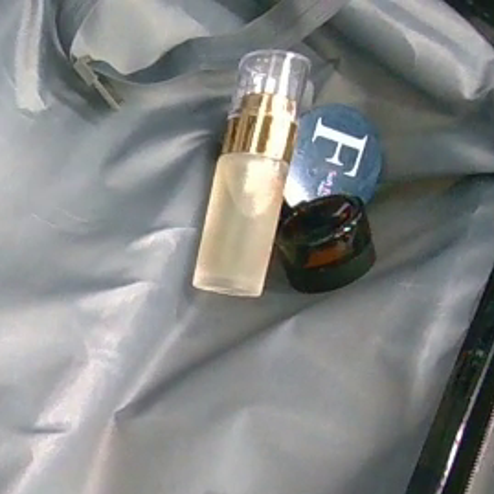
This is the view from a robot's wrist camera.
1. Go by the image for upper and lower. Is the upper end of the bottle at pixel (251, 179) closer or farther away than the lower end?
farther away
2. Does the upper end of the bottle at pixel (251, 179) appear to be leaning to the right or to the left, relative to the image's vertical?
right
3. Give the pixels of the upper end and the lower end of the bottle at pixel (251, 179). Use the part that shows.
(280, 50) and (226, 294)
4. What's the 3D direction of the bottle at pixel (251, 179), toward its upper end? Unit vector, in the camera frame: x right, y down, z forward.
x=0.18, y=-0.97, z=0.15
